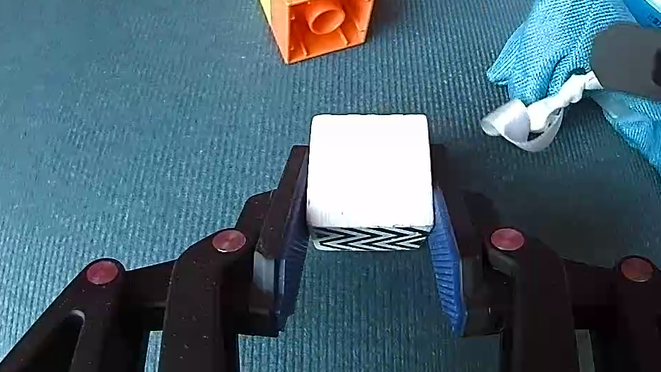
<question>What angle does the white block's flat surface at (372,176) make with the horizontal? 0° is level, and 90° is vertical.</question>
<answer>9°</answer>
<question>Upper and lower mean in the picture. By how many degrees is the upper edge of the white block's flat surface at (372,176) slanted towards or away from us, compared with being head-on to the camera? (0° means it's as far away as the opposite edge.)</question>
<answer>18° away from us</answer>
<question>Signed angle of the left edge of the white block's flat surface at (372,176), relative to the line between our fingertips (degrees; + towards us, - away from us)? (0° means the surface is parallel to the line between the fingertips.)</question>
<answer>0</answer>
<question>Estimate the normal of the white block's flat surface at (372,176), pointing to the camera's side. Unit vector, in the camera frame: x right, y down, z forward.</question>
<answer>x=-0.07, y=-0.29, z=-0.95</answer>
